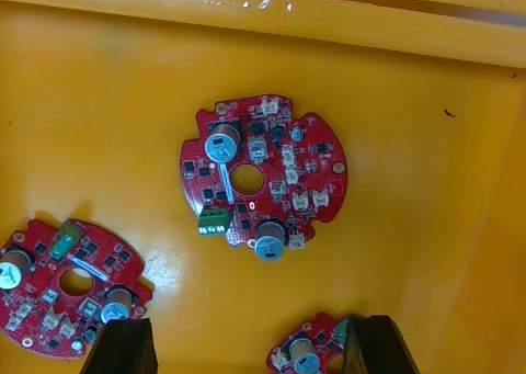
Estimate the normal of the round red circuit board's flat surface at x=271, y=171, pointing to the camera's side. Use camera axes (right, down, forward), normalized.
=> x=-0.10, y=0.48, z=-0.87
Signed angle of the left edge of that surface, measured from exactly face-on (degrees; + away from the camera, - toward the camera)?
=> 6
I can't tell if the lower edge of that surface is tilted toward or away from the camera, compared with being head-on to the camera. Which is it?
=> away
